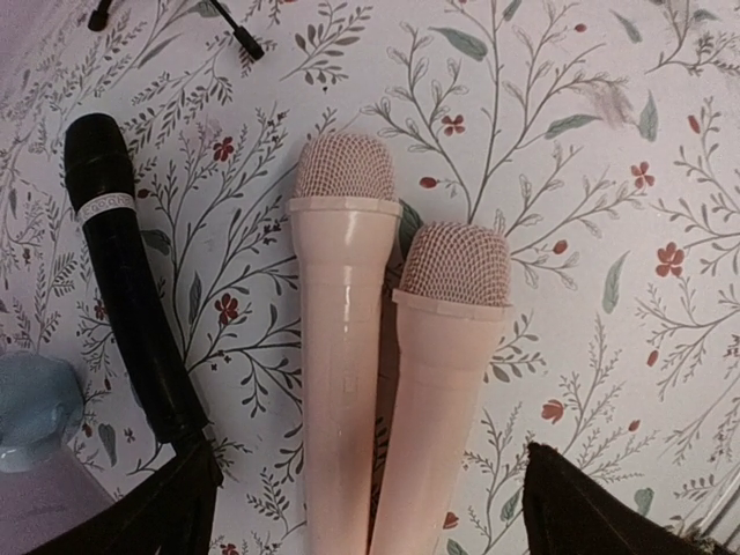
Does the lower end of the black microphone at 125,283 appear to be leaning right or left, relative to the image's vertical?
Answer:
Right.
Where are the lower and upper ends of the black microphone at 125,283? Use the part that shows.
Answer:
188,443 and 88,115
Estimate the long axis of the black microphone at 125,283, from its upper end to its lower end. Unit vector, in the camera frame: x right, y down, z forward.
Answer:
[0.36, 0.93, 0.01]
